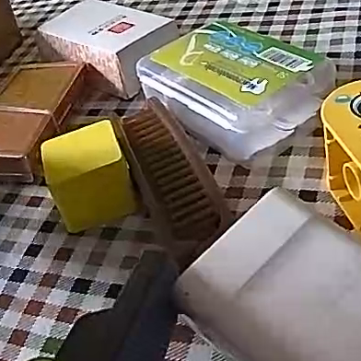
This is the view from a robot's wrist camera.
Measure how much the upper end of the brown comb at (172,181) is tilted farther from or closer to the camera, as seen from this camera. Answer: 52° farther
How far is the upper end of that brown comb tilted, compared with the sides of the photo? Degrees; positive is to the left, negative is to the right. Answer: 25
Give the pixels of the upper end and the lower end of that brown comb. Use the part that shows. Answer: (138,104) and (209,257)
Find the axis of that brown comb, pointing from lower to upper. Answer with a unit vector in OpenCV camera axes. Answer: [-0.28, -0.58, 0.77]
